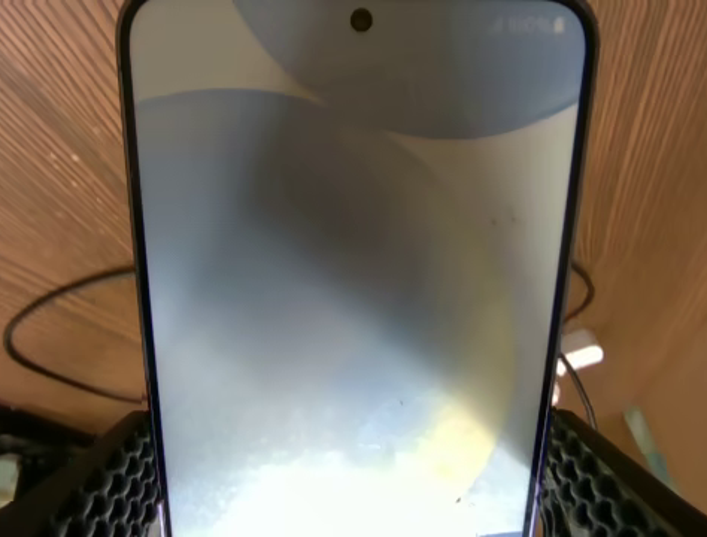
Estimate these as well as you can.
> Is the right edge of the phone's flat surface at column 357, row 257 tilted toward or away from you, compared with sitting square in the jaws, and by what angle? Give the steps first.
Normal (right, down, forward): (0.03, 0.41, -0.91)
Line between the fingertips: (1.00, 0.01, 0.04)
Result: 0 deg.
